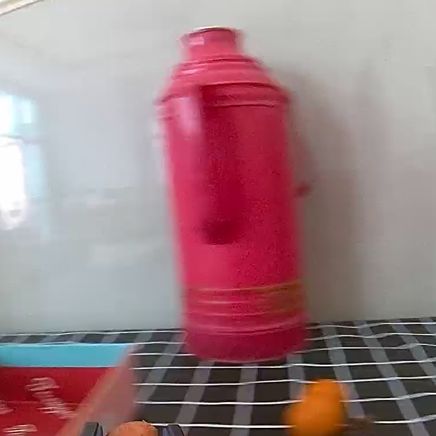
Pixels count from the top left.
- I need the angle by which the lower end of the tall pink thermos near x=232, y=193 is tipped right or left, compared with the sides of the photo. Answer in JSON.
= {"direction": "right", "degrees": 6}
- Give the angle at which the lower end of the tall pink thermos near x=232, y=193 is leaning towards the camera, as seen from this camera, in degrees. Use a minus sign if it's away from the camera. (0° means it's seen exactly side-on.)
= -2
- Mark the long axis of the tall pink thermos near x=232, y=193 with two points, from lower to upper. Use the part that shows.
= x=243, y=362 and x=210, y=27
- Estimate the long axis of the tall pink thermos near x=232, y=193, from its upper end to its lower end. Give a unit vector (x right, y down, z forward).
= x=0.08, y=0.99, z=0.09
